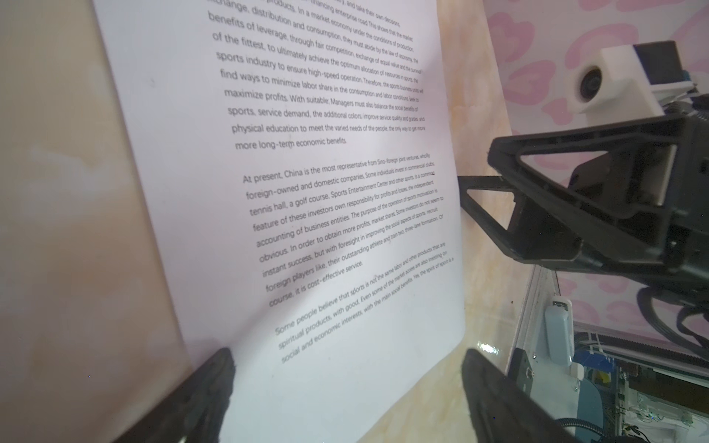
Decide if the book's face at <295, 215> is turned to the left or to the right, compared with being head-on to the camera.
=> right
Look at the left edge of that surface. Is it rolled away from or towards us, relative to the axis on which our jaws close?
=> towards
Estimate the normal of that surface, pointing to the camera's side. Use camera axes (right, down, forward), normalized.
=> x=0.68, y=0.01, z=-0.74
